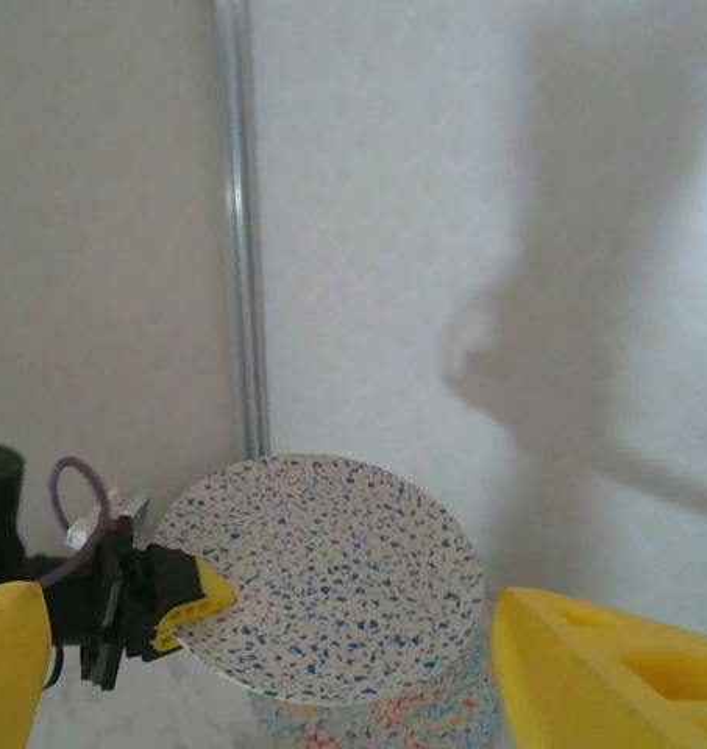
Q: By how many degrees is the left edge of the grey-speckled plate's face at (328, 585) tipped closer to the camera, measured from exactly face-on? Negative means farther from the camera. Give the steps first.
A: Normal (right, down, forward): x=0.09, y=-0.88, z=-0.47
Result: 7
